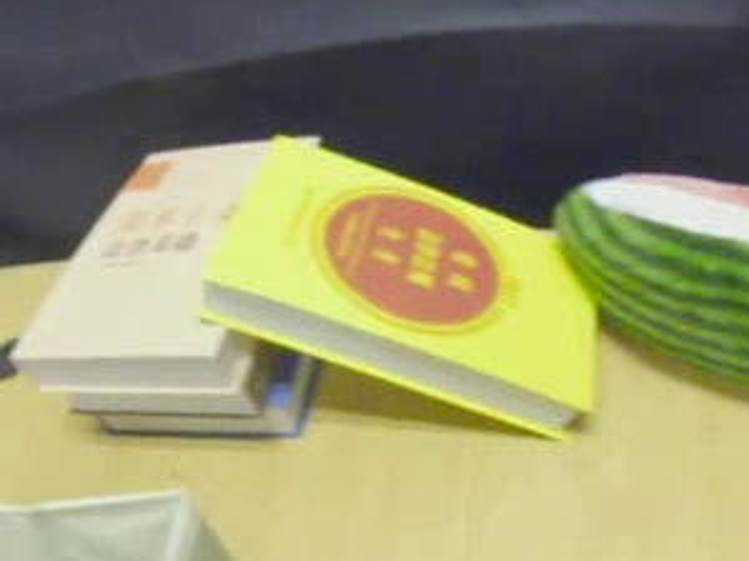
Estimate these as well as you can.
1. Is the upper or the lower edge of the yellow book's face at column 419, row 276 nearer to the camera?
The lower edge
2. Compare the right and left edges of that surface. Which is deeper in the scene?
The right edge
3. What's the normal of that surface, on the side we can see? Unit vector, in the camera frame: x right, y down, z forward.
x=0.33, y=-0.65, z=-0.69
